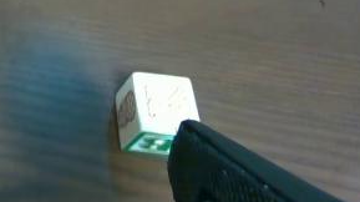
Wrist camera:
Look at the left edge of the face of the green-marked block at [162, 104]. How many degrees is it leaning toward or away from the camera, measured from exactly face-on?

23° toward

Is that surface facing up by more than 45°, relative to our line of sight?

No

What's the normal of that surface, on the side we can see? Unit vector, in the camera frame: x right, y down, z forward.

x=0.40, y=-0.38, z=-0.84

